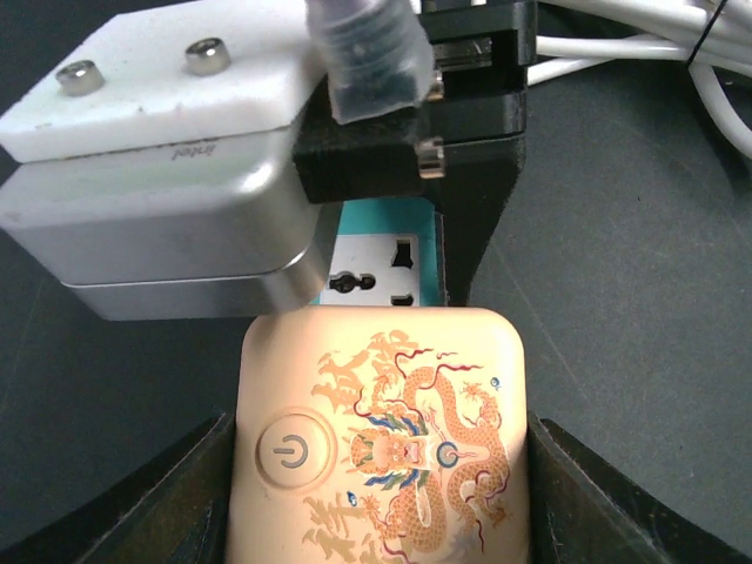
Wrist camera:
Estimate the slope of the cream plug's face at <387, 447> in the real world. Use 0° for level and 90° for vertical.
6°
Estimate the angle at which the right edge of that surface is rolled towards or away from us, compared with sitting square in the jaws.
0°
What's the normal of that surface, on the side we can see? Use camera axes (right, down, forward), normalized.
x=-0.01, y=-0.26, z=-0.96
